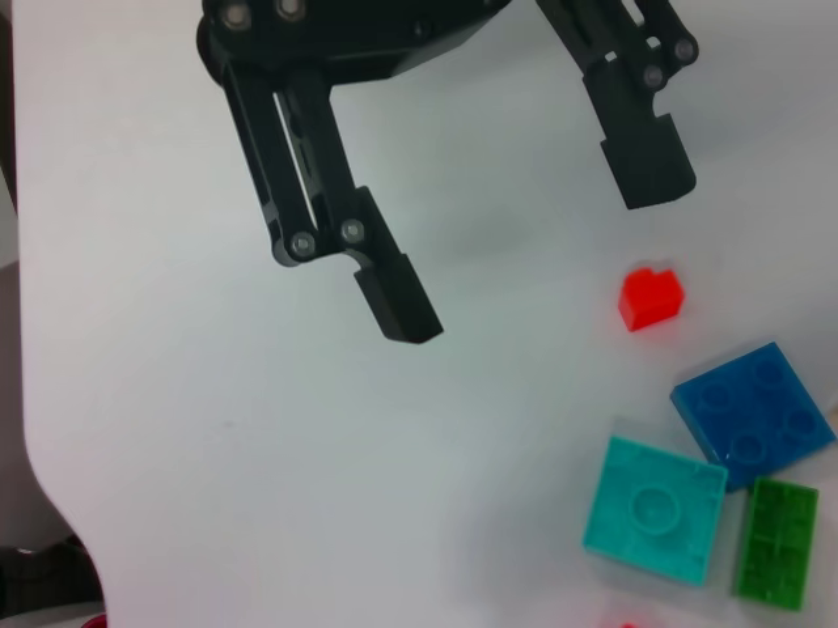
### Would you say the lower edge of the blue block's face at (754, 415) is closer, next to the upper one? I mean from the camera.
yes

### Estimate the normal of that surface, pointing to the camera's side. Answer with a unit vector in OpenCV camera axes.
(-0.13, -0.35, -0.93)

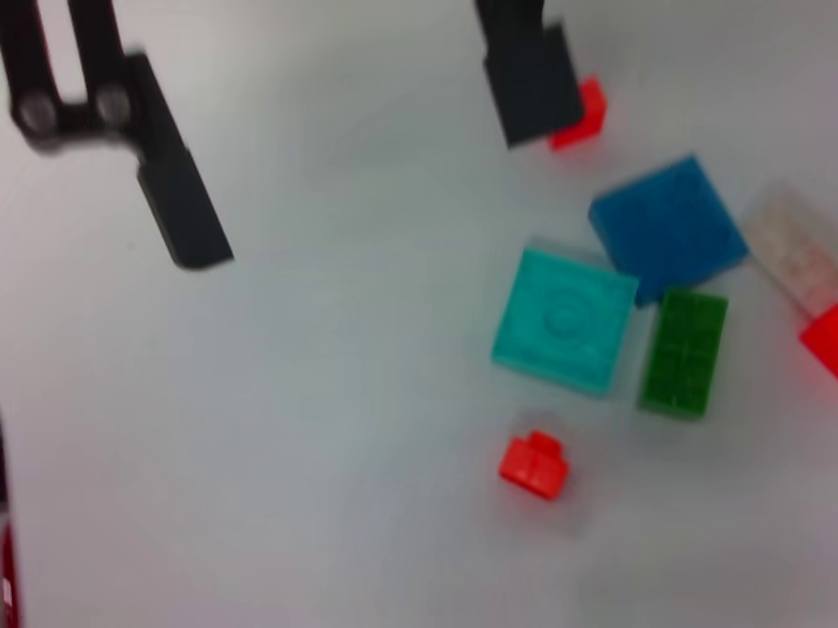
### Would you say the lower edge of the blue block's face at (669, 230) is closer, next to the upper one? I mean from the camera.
yes

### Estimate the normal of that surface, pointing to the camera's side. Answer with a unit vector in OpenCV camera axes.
(-0.08, -0.26, -0.96)

